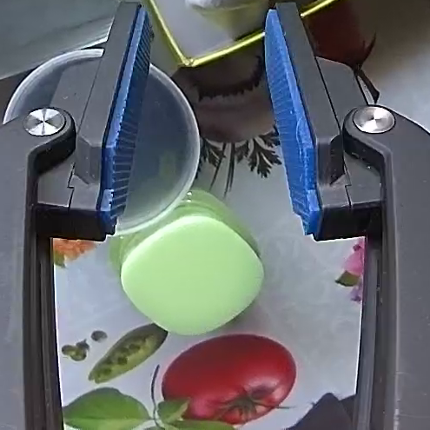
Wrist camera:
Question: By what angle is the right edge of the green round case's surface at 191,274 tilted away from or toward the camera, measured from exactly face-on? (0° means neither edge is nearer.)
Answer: 7 degrees away from the camera.

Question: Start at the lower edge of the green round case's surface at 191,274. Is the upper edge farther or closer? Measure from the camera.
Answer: Closer.

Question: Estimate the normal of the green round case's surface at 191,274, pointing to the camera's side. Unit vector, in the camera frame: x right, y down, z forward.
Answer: x=0.15, y=0.24, z=-0.96

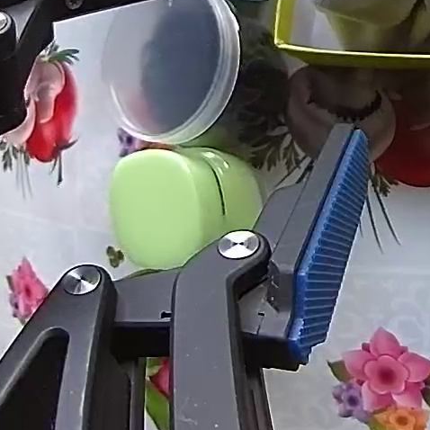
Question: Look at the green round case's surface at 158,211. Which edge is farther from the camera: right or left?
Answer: The left edge.

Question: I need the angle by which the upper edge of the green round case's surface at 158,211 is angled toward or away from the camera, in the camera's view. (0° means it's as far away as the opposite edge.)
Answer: 0 degrees.

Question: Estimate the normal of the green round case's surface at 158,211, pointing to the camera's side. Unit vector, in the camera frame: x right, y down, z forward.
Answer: x=-0.55, y=0.02, z=-0.84

